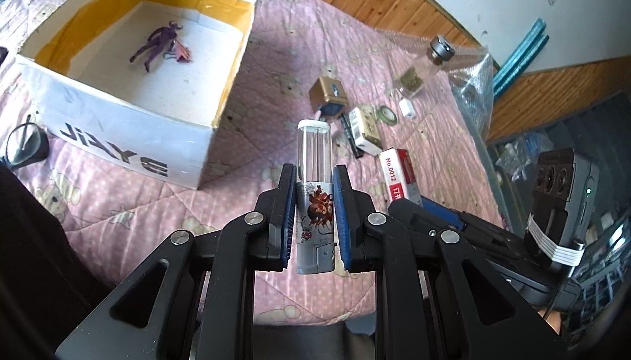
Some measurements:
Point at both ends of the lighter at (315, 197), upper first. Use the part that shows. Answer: (316, 119) and (313, 274)
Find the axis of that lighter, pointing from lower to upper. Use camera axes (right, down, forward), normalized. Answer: [0.02, -0.96, 0.28]
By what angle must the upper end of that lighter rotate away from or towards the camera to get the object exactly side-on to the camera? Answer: turn it towards the camera by 14 degrees
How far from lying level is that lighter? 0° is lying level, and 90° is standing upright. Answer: 9 degrees
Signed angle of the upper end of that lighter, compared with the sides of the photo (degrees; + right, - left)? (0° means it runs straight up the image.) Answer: 1
